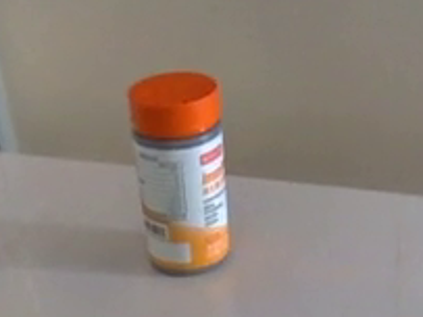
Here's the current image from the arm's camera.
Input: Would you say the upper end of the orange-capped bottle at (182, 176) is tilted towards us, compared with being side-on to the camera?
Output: yes
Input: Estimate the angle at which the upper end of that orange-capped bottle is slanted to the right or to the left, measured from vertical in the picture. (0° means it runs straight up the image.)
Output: 8° left
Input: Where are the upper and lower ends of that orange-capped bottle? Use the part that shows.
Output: (168, 73) and (194, 272)
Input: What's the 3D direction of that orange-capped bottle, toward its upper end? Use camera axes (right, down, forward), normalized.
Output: x=-0.11, y=-0.91, z=-0.40
